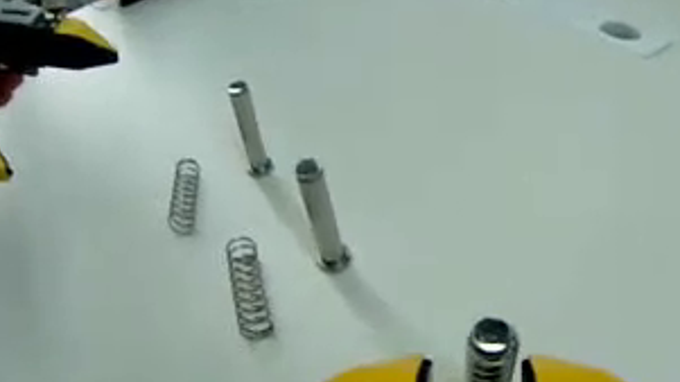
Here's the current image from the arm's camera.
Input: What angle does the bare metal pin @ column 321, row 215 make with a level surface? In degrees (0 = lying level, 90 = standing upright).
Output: 89 degrees
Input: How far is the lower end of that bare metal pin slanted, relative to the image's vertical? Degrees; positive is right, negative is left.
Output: 16
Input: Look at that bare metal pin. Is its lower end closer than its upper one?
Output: No
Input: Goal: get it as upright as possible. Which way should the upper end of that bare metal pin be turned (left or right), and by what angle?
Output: 0 degrees
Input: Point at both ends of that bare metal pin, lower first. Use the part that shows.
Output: column 338, row 271 and column 305, row 158
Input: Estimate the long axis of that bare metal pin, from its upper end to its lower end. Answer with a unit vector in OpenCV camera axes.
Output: x=0.17, y=0.73, z=0.66
